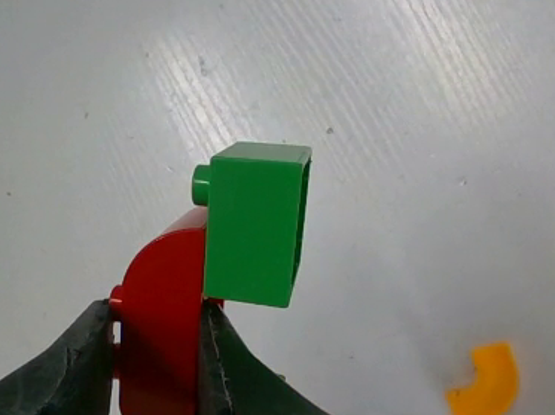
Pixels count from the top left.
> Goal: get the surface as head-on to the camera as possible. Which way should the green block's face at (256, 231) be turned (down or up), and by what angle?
turn it 11° up
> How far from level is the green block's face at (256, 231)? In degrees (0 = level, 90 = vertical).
16°
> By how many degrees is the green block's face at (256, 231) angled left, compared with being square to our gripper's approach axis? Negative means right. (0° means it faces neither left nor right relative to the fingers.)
15
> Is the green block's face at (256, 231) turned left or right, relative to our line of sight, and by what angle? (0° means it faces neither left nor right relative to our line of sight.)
6° left
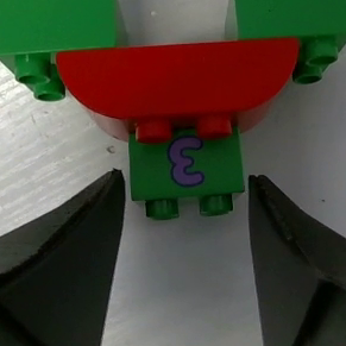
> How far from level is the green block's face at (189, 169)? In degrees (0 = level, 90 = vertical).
16°
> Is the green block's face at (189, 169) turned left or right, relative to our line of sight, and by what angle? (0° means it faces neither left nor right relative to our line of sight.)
0°
